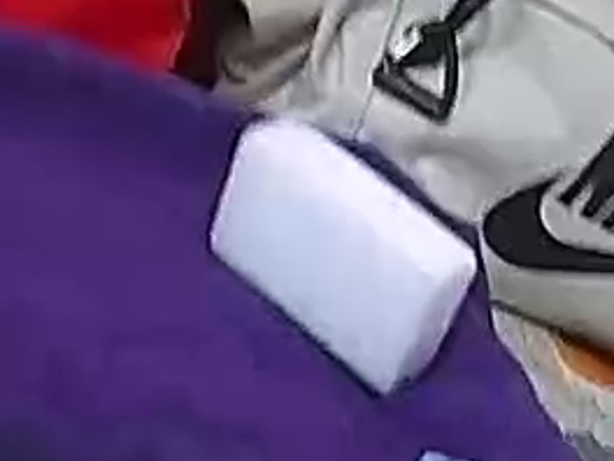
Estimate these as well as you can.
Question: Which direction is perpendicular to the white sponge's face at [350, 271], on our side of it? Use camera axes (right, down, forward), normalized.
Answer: [-0.51, 0.24, -0.83]

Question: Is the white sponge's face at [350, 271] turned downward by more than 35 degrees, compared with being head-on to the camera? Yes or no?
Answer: No.

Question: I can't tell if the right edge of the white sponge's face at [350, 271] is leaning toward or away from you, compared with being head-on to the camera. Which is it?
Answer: Toward.

